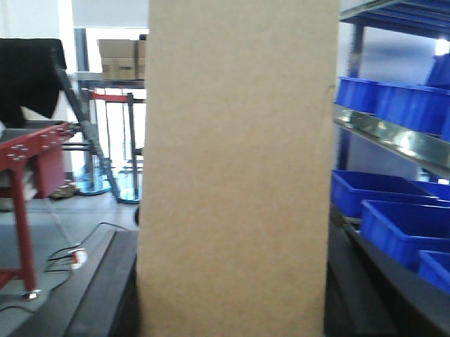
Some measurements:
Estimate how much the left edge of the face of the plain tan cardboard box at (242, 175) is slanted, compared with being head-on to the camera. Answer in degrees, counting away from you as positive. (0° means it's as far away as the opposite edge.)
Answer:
-3
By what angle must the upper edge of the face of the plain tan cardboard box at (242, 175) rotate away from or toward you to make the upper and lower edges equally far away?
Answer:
turn it away from me by 3°
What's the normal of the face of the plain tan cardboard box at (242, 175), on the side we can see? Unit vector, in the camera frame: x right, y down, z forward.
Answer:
(0.01, 0.04, -1.00)
